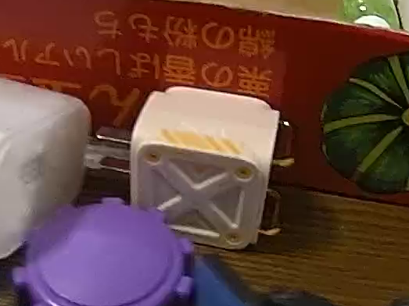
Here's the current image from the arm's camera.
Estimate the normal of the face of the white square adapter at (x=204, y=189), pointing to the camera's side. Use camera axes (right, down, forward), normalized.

(-0.19, 0.58, -0.79)

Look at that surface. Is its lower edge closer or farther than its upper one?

farther

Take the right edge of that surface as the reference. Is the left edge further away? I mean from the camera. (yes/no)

yes

